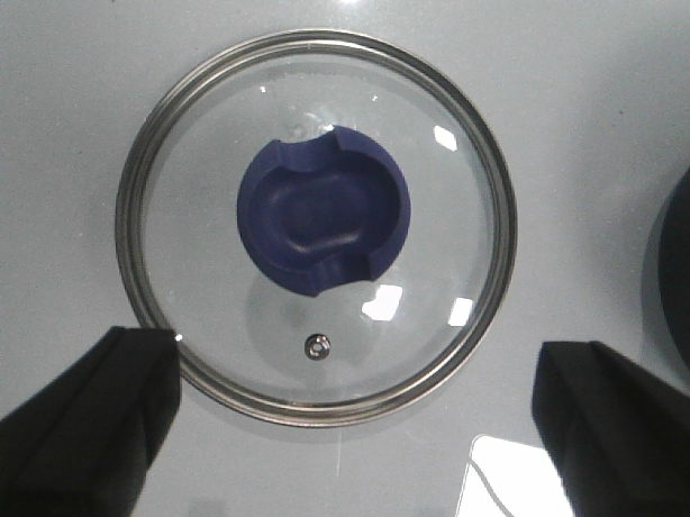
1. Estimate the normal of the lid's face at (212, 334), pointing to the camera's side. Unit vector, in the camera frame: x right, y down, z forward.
x=0.03, y=-0.06, z=-1.00
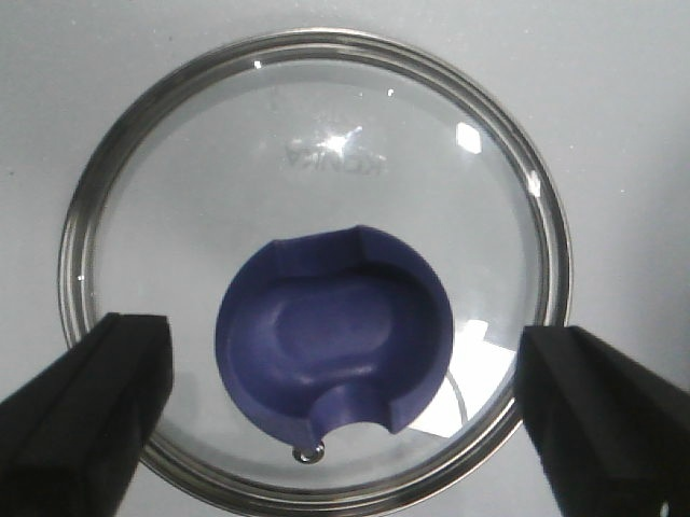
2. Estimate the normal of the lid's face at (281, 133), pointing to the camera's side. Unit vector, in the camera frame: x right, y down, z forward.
x=0.07, y=0.18, z=-0.98
